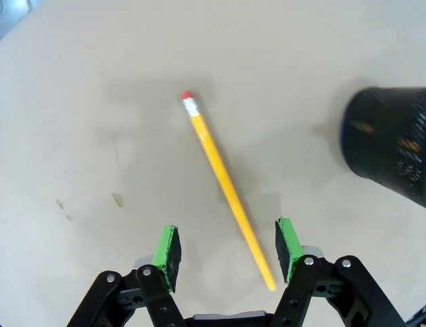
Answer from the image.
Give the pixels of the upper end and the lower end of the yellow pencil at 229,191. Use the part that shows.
184,92 and 273,290

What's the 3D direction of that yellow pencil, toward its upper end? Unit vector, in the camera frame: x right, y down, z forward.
(-0.40, -0.89, -0.21)

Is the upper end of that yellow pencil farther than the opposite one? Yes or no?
No

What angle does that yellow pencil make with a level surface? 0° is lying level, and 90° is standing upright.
0 degrees

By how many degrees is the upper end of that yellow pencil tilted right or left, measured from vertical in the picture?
24 degrees left

